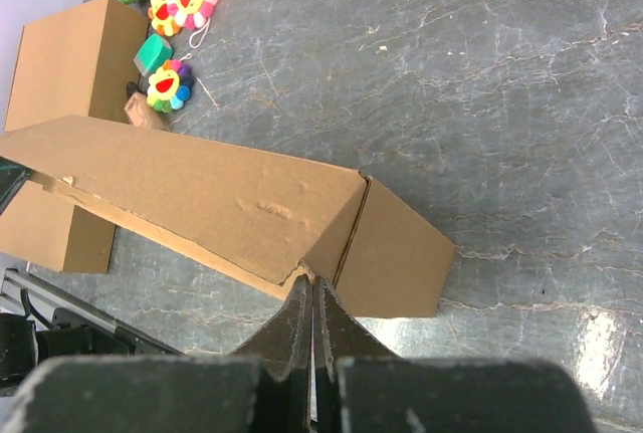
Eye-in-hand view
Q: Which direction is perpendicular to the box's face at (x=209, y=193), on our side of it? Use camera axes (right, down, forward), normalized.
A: (-0.19, -0.74, -0.65)
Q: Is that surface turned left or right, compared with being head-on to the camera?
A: Left.
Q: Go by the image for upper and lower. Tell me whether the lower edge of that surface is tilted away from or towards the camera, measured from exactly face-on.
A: Towards the camera.
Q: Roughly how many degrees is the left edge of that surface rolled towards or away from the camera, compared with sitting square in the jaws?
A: 11 degrees away from the camera.
